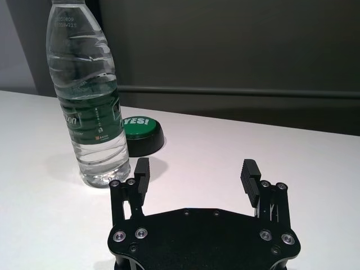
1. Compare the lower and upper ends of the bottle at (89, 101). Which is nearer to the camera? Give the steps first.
Ends: upper (65, 0); lower (109, 186)
Axis, lower to upper (right, down, forward): (-0.02, -0.87, -0.49)
Result: Upper
